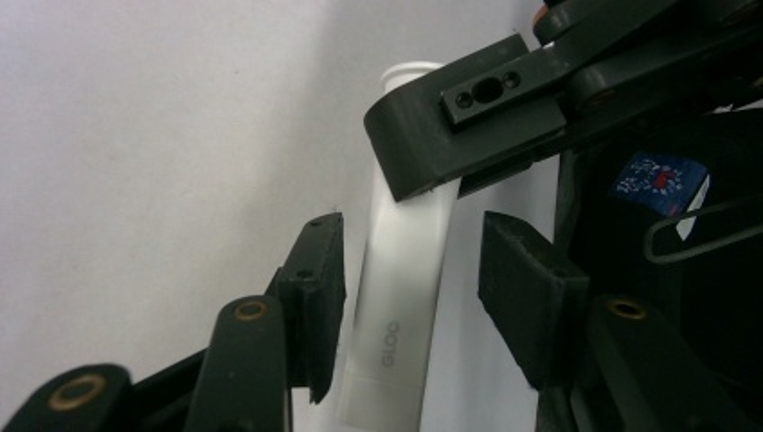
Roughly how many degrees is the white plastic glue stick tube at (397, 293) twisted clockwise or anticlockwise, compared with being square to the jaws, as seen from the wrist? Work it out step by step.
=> Ends: upper (417, 169); lower (375, 431)
Axis, lower to upper (right, down, forward): (0.16, -0.98, 0.08)
Fingers: (0.00, -0.30, 0.95)
Result: 10° clockwise
